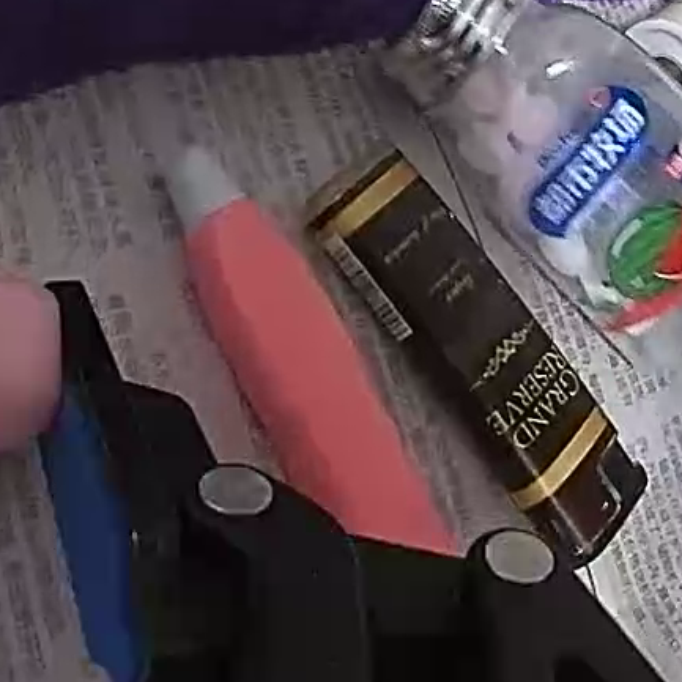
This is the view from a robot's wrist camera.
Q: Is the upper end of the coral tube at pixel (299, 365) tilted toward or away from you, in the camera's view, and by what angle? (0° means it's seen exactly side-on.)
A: away by 3°
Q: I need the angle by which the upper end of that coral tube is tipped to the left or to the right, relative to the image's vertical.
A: left by 29°
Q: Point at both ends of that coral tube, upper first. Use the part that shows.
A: (175, 155) and (414, 578)
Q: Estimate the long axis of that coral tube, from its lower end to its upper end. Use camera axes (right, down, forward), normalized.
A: x=-0.52, y=-0.85, z=0.04
